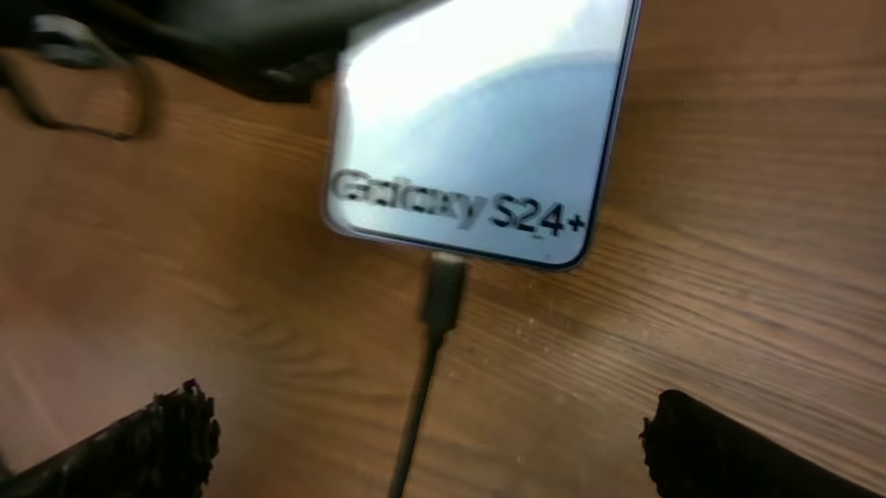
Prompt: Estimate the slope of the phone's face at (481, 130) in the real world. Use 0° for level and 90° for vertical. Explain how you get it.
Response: Normal (right, down, forward): [-0.14, 0.09, -0.99]
Up: [-0.42, -0.27, -0.87]
Result: 27 deg

